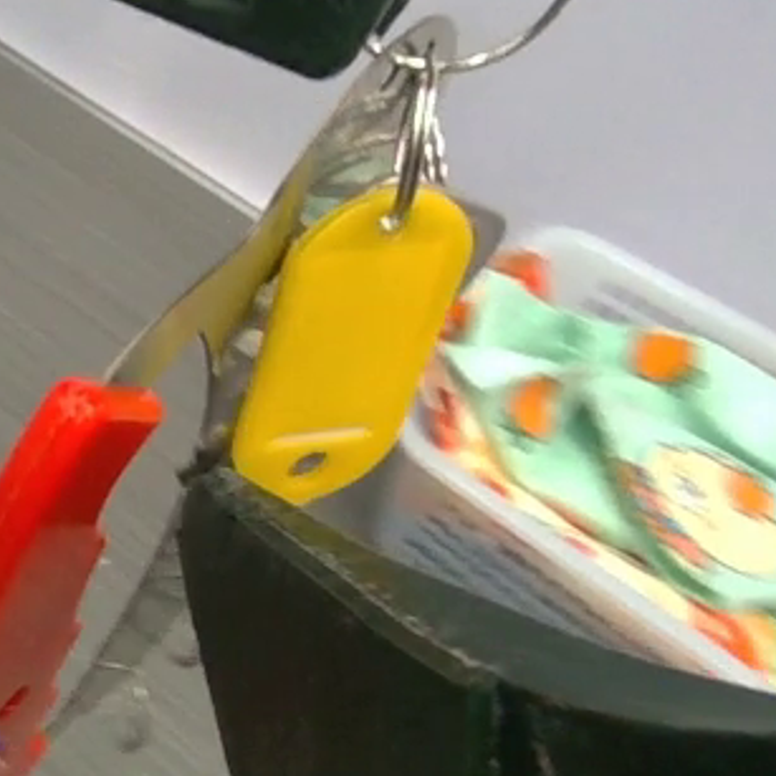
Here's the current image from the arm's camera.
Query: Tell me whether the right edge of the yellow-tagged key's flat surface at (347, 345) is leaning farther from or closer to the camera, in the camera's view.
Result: farther from the camera
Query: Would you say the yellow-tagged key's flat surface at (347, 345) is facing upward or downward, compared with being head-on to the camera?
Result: downward
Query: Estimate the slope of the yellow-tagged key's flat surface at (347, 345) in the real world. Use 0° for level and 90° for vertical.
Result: 80°
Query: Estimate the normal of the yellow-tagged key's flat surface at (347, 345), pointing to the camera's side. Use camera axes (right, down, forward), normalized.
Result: x=0.41, y=0.62, z=-0.67
